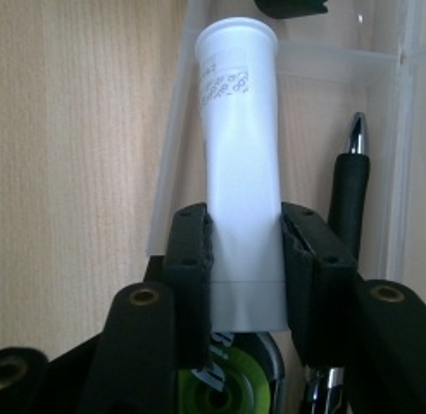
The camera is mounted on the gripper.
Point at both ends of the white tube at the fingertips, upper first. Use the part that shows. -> (235, 17) and (249, 331)
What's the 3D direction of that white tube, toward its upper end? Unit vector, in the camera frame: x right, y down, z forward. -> [-0.03, -0.99, 0.12]
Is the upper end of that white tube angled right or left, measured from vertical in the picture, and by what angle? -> Left by 3°.
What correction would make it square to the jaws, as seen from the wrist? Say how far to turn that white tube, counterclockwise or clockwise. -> Turn it clockwise by 2°.
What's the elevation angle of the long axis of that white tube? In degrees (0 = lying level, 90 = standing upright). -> 0°.
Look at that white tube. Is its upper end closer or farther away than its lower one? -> Farther away.
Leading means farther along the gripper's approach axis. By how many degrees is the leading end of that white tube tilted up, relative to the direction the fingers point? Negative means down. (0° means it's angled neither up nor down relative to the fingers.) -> 65
